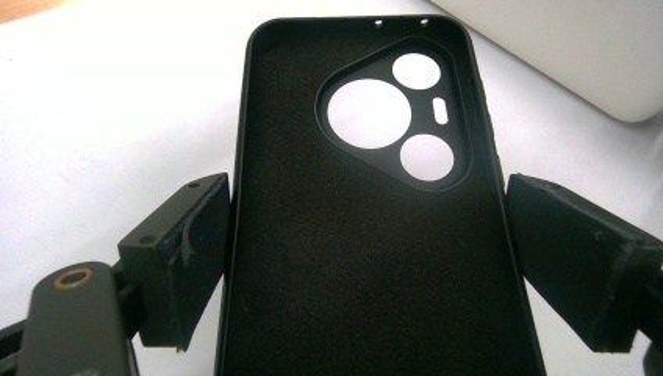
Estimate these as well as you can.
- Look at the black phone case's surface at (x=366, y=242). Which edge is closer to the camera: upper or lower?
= The lower edge.
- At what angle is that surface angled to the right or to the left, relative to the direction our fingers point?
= 1 degree to the left.
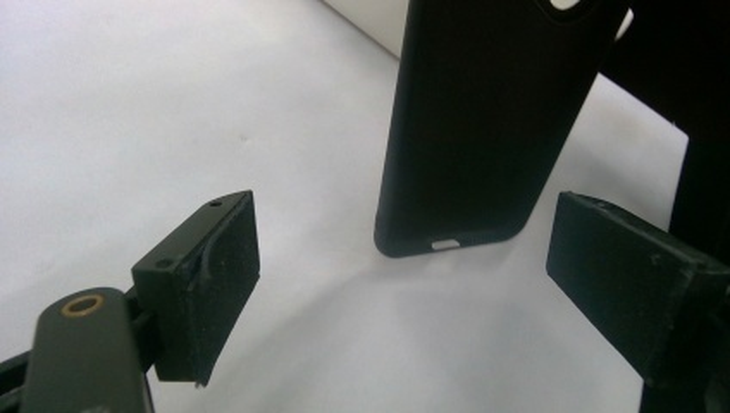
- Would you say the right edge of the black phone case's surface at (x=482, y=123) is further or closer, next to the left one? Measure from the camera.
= Further.
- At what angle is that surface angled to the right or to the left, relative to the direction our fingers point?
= 16 degrees to the right.
